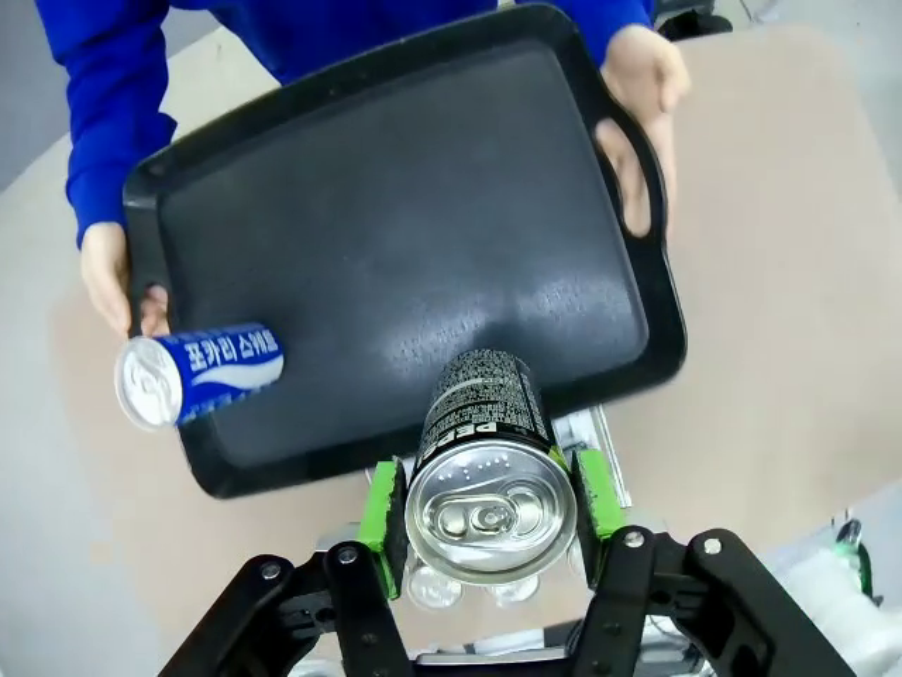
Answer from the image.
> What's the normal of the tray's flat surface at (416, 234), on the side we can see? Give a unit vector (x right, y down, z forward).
x=-0.12, y=0.11, z=-0.99
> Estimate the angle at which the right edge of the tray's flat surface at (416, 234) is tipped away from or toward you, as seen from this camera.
toward by 11°
